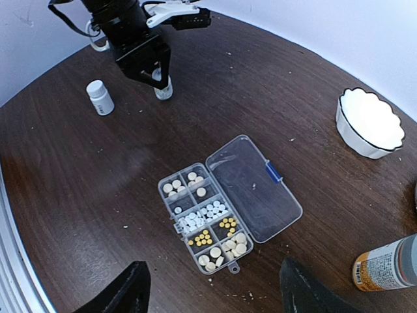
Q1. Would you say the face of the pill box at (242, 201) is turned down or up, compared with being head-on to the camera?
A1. up

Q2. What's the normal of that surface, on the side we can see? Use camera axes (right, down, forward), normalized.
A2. (0.01, -0.54, -0.84)

